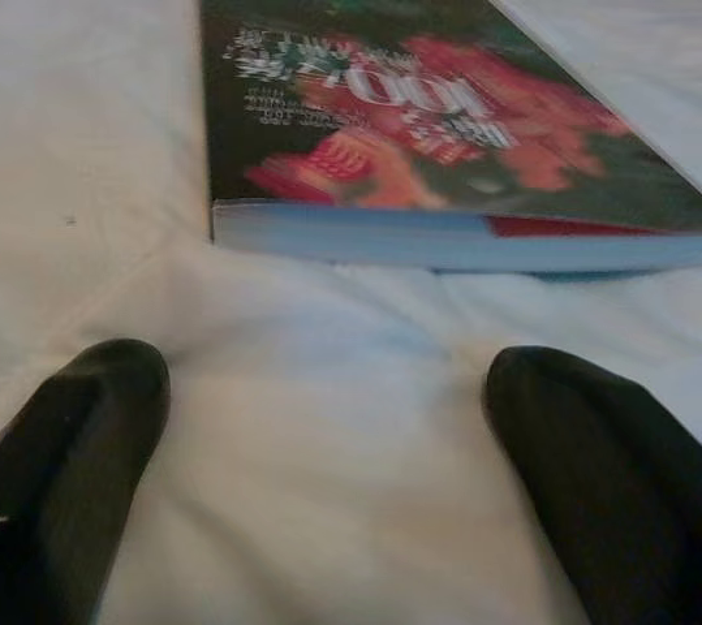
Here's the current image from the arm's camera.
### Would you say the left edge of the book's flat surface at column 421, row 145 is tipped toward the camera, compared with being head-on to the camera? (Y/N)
Y

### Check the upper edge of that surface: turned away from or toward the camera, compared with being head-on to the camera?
away from the camera

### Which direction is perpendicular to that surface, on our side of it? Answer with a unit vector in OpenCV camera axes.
[0.21, -0.68, -0.71]

